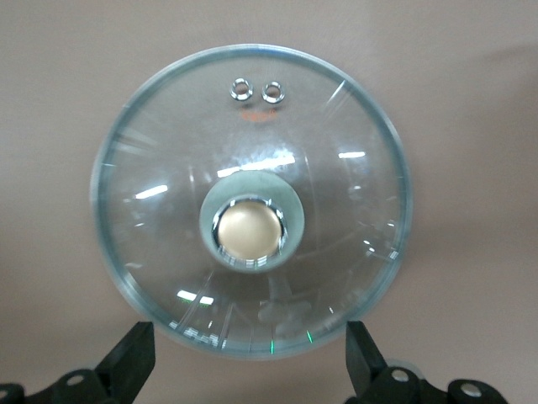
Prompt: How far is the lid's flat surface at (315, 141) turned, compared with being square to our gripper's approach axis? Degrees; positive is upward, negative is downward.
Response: -6

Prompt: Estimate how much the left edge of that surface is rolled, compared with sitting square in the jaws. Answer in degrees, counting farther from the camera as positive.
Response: -2

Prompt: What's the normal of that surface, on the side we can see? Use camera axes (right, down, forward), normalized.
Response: (0.02, 0.17, -0.98)

